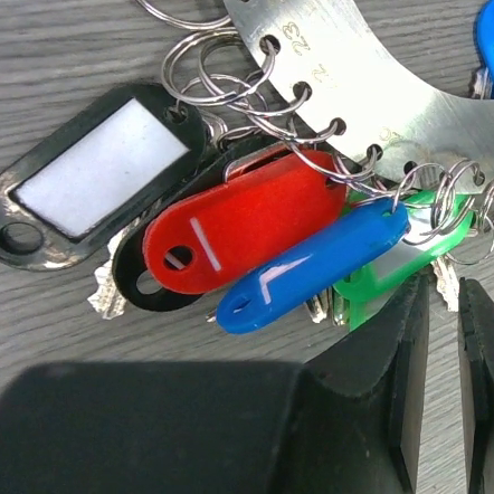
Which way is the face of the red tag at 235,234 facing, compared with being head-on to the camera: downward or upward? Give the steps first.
Normal (right, down, forward): [0.24, 0.25, -0.94]
Result: Downward.

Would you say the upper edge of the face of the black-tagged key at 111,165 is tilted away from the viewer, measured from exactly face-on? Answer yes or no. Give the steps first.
Normal (right, down, forward): [0.14, 0.32, -0.94]
Result: No.

